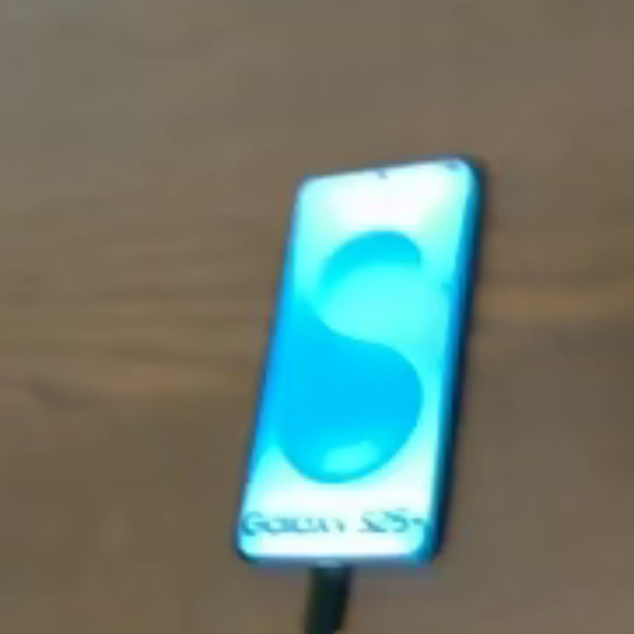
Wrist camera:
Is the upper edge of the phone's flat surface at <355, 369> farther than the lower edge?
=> Yes.
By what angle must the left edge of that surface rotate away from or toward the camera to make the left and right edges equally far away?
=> Turn it 26° toward the camera.
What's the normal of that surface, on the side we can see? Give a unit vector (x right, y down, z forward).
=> x=-0.43, y=-0.46, z=-0.78
